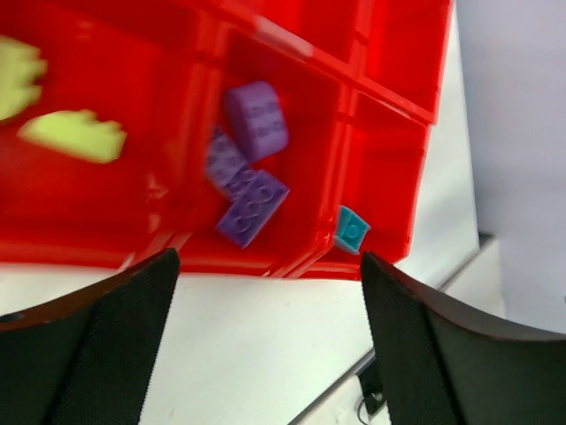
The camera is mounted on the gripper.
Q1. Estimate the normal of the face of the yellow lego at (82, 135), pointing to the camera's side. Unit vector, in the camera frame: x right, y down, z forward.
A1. [0.56, 0.09, -0.83]

